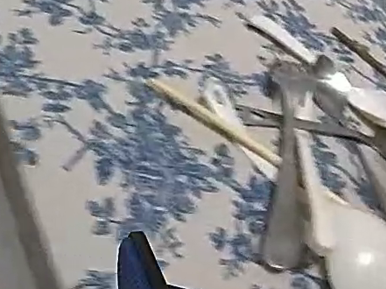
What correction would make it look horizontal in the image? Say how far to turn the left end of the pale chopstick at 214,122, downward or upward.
Turn it 33 degrees downward.
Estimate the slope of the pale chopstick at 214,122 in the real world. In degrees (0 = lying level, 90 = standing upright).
1 degree.
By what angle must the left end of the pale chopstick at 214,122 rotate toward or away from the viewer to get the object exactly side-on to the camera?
Turn it 14 degrees toward the viewer.
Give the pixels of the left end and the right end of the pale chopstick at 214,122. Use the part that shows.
149,81 and 279,164
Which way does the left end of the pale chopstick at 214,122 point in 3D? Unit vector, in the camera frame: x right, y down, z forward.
[-0.81, -0.53, 0.26]
